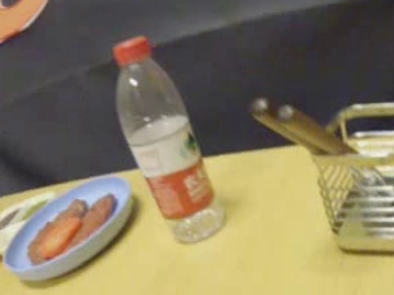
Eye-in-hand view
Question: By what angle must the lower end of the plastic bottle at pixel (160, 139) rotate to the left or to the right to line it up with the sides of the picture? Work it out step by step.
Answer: Ends: lower (205, 237); upper (127, 39)
Result: turn it to the left by 21°

